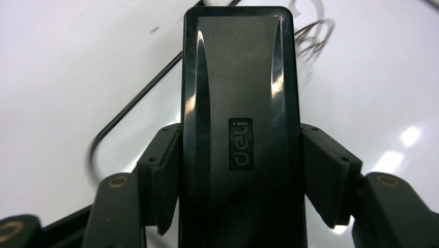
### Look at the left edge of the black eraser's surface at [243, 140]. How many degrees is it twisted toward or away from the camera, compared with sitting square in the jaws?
away by 1 degree

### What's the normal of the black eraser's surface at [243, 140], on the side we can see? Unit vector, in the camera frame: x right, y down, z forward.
(-0.02, -0.16, -0.99)

